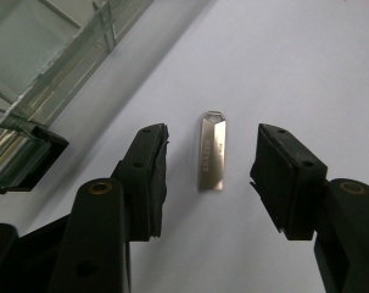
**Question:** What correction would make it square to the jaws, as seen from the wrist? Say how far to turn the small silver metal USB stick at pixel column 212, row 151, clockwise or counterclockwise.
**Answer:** turn it counterclockwise by 3°

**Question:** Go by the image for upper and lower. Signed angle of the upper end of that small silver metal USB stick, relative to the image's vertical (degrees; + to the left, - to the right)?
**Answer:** -2

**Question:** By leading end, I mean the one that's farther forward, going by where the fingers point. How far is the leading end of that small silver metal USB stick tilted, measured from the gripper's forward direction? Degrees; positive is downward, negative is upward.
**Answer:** -70

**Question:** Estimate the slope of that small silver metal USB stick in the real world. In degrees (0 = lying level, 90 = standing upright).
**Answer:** 2°

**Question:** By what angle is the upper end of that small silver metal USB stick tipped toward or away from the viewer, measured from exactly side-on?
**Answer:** away from the viewer by 1°

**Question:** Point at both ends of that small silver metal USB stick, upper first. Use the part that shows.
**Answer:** column 213, row 111 and column 210, row 191

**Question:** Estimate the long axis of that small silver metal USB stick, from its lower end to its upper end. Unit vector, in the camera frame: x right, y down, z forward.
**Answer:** [0.04, -1.00, 0.03]

